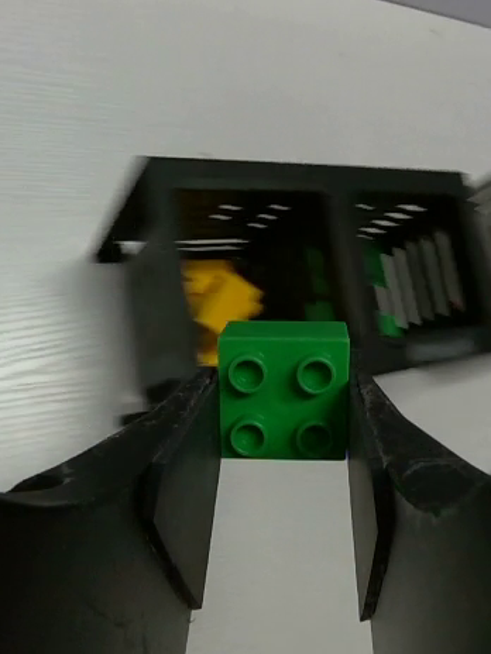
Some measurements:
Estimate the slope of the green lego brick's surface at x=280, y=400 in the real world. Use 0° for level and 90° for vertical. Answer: 34°
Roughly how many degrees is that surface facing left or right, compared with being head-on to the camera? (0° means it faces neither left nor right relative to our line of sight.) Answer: 2° left
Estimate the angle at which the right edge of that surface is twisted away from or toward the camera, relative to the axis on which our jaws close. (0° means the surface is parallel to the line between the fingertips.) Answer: 1° away
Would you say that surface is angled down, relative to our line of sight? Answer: Yes
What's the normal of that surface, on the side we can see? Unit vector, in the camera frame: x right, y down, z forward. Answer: (-0.10, 0.11, -0.99)
